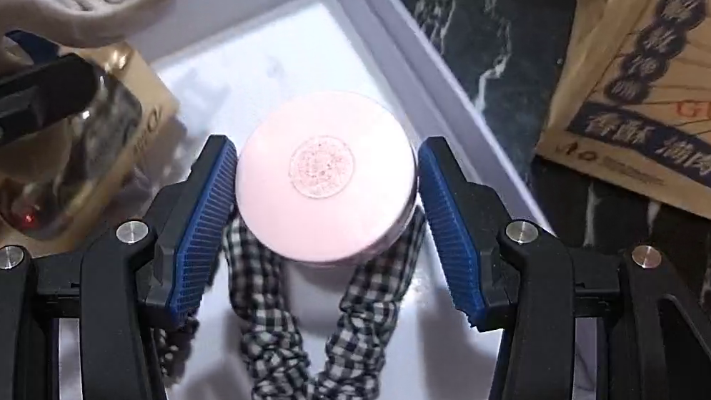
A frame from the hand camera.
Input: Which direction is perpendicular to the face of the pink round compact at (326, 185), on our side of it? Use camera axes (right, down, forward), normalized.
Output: x=-0.18, y=-0.23, z=-0.96
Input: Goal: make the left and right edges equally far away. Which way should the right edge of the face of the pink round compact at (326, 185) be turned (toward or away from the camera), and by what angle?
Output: turn it 14 degrees away from the camera
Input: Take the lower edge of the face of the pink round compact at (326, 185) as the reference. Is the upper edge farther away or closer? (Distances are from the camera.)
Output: farther away
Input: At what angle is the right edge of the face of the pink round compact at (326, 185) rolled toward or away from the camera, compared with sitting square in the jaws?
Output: 14 degrees toward
